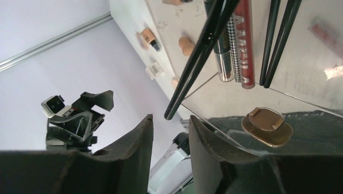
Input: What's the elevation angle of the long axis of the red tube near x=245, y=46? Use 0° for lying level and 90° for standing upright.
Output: 2°
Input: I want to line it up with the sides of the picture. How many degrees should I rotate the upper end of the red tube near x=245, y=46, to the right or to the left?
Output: turn it 6° right
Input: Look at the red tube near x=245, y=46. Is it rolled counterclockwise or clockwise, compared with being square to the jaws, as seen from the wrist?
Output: CCW
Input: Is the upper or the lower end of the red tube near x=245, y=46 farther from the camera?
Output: lower
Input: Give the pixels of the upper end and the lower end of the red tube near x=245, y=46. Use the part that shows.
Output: x=240, y=0 and x=249, y=88
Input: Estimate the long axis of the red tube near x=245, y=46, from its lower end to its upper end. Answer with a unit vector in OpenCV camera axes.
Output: x=-0.33, y=-0.74, z=-0.58
